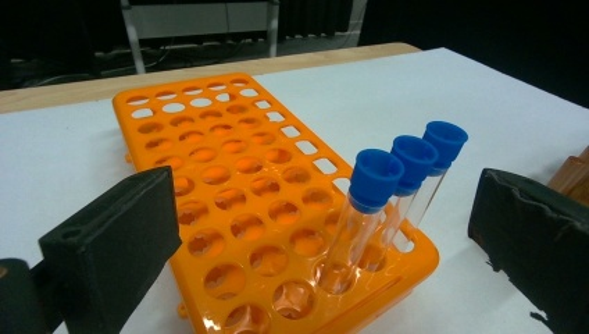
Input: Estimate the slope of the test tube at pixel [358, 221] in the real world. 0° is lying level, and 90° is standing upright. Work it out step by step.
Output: Ends: upper [384, 151]; lower [330, 293]
Axis, lower to upper (right, down, forward): x=0.10, y=-0.74, z=-0.66
Up: x=0.10, y=-0.76, z=-0.65
Result: 89°
